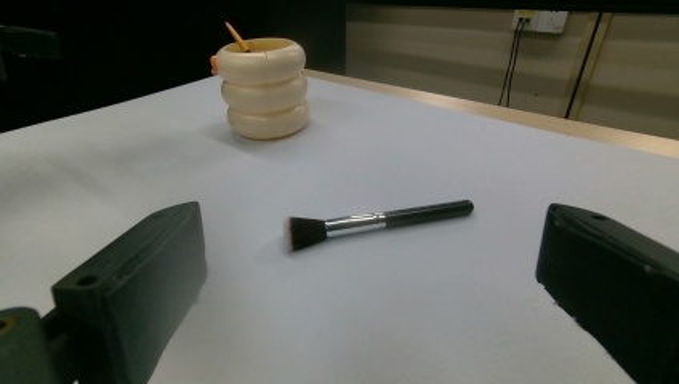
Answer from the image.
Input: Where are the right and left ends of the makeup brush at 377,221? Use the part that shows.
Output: 473,206 and 286,234
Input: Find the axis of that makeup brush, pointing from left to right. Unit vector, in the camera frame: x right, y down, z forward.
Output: [0.98, -0.13, 0.14]
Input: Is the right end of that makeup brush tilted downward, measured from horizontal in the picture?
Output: no
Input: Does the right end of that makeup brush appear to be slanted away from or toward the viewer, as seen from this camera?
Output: away from the viewer
